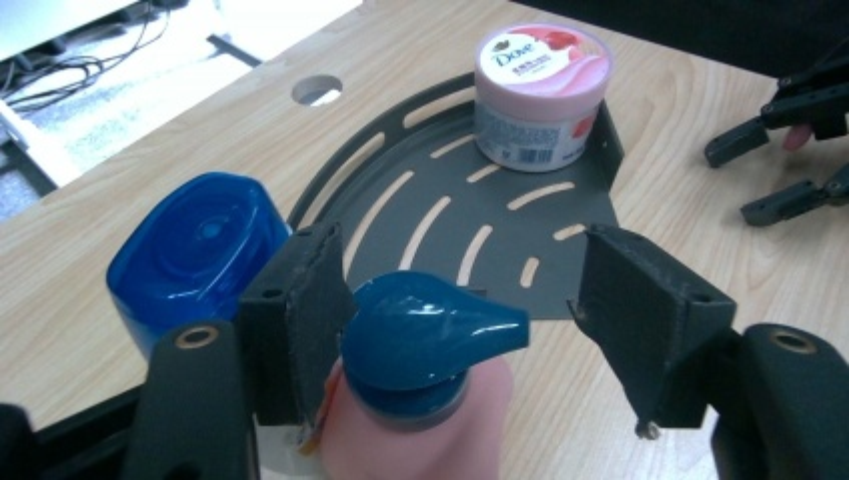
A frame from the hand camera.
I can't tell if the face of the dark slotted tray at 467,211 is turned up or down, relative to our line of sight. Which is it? up
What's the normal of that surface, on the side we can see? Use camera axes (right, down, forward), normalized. [-0.06, -0.58, -0.81]
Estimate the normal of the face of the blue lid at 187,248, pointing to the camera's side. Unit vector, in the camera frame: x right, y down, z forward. [-0.05, -0.52, -0.85]
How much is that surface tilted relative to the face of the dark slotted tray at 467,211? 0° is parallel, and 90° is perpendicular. 4 degrees
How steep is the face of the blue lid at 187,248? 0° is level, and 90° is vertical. 5 degrees
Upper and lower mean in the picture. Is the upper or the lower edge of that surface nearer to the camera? the lower edge
